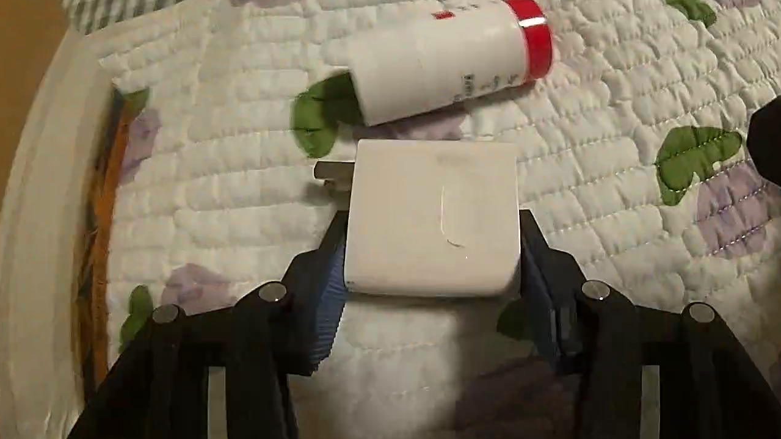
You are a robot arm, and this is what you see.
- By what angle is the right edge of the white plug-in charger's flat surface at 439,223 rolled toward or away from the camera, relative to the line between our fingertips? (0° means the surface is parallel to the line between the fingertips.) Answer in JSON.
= {"direction": "none", "degrees": 0}
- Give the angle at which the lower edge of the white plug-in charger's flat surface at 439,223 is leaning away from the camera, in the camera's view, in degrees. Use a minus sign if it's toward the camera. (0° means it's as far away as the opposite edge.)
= -16
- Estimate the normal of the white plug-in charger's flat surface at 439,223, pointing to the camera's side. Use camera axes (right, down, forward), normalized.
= [-0.09, -0.29, -0.95]
